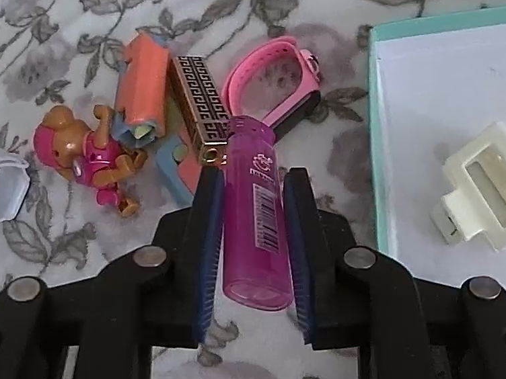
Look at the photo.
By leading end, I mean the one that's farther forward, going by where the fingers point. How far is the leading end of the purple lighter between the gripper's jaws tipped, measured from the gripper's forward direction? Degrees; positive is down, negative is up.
-16

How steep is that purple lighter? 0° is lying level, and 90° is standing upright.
28°

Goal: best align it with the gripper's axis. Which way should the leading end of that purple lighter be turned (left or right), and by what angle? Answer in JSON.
{"turn": "right", "degrees": 2}

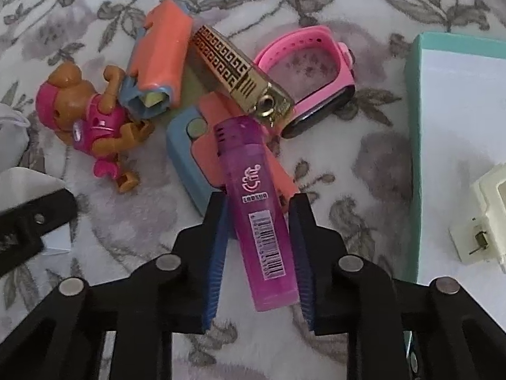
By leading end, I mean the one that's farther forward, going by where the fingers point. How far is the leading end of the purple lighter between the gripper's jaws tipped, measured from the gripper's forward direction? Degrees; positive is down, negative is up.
-47

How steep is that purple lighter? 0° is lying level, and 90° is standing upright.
3°

